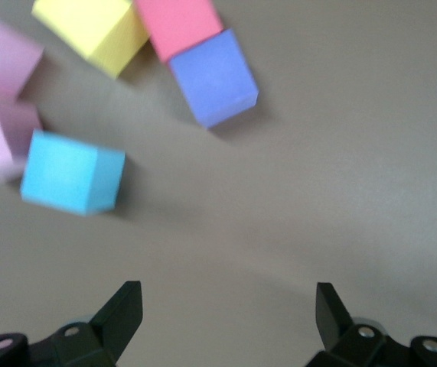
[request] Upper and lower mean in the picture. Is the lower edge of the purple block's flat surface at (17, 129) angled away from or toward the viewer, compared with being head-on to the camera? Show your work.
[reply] Normal (right, down, forward): [0.94, -0.34, -0.10]
Result: toward the viewer
